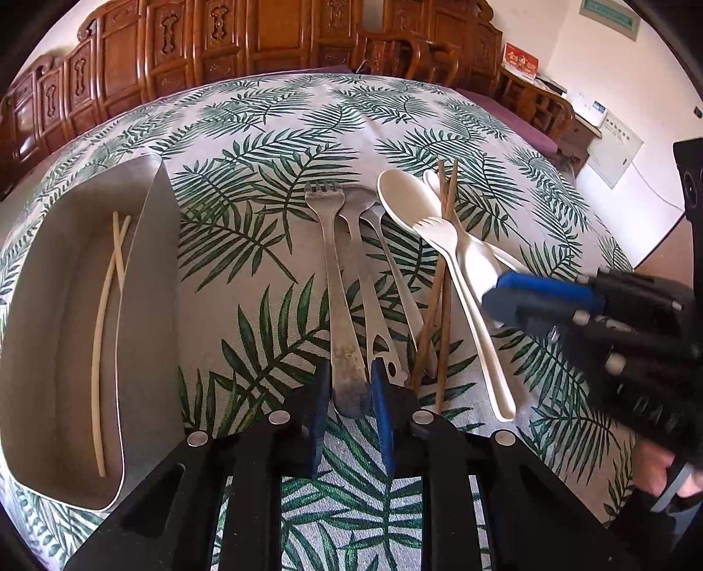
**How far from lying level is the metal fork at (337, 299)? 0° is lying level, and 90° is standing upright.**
0°

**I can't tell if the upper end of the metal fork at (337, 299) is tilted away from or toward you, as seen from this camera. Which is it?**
away

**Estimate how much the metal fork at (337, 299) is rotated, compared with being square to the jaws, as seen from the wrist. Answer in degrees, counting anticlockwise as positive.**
12

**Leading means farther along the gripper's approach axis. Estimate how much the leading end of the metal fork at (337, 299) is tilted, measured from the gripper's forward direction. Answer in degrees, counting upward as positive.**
45

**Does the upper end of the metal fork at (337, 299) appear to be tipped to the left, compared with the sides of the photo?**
yep

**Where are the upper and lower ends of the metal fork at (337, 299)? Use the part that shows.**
(320, 180) and (357, 417)

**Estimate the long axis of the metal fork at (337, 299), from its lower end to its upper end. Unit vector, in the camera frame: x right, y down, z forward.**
[-0.16, -0.84, 0.52]

